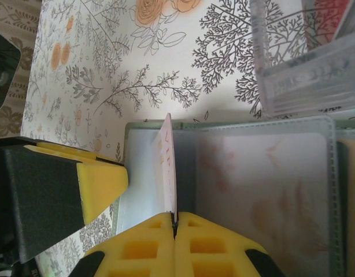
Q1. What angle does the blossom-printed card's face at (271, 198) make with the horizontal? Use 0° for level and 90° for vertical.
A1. 1°

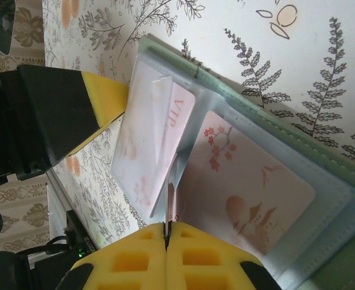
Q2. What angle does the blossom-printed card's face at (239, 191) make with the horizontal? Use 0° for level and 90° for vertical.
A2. 8°

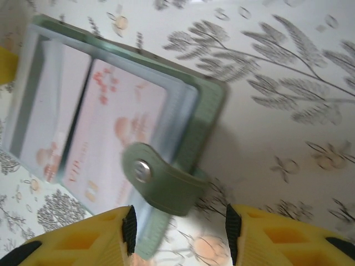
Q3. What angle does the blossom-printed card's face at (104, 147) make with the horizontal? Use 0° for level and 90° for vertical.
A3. 4°

